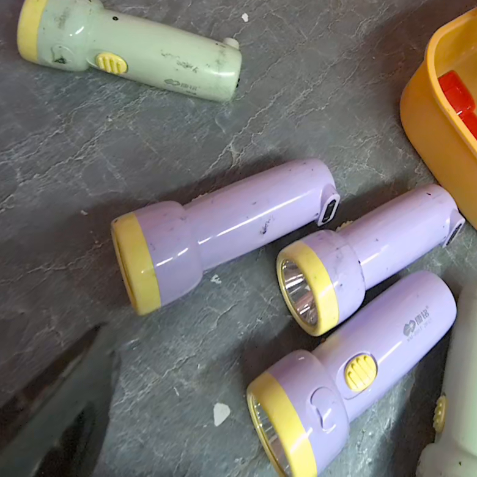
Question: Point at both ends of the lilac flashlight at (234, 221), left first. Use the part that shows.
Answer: (121, 274) and (332, 176)

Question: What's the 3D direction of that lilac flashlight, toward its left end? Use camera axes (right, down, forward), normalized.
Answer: (-0.87, 0.37, -0.33)

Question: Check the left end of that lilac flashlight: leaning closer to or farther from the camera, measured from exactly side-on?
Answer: closer

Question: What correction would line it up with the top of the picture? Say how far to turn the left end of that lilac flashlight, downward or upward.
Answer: turn it up by 25 deg

